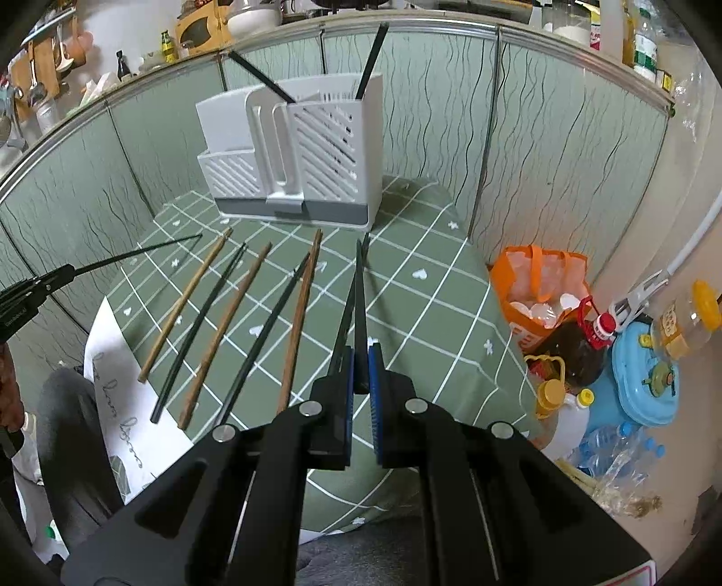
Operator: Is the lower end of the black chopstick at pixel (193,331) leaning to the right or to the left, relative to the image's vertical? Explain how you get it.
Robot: Ends: lower (153,423); upper (245,243)
Result: Left
